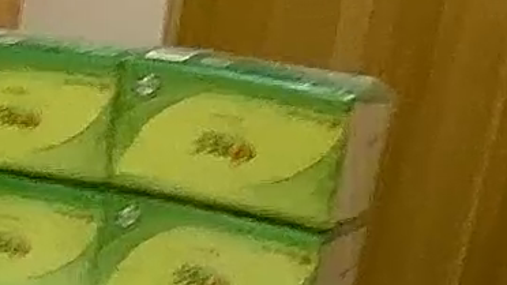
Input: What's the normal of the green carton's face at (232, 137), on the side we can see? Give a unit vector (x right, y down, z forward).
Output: (-0.31, 0.01, -0.95)
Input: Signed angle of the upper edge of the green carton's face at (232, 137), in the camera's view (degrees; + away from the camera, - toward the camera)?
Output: -1
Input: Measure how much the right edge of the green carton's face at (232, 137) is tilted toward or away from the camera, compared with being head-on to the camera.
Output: Toward by 19 deg
